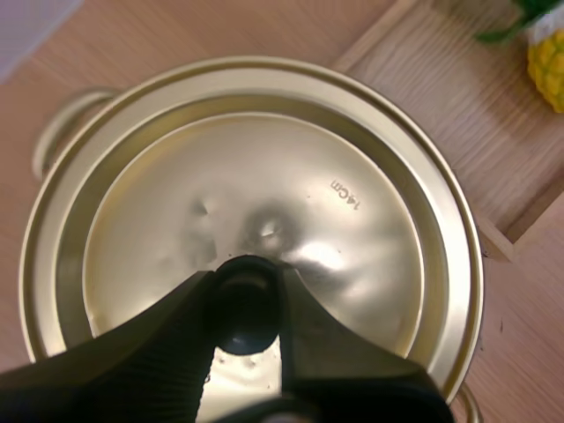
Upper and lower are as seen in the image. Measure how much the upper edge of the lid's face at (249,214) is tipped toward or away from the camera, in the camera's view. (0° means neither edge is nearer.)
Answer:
toward by 3 degrees
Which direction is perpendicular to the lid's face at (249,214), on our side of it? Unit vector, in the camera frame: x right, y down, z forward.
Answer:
x=-0.01, y=0.05, z=-1.00
